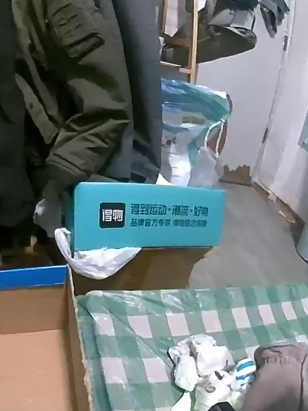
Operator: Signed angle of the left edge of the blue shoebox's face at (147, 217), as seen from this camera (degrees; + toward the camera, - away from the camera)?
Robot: 24
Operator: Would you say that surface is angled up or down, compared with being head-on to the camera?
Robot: down
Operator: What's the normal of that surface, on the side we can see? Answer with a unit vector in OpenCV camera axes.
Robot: (0.42, 0.18, -0.89)
